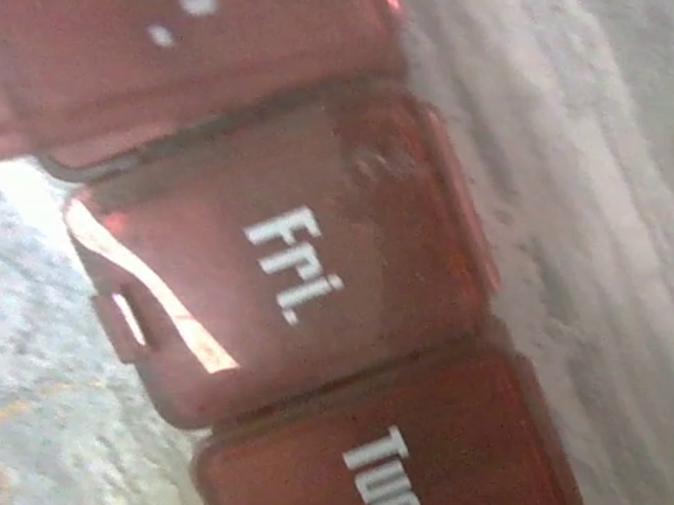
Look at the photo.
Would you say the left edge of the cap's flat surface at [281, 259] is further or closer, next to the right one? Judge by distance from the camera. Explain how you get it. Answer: Normal (right, down, forward): x=-0.18, y=0.02, z=-0.98
Result: further
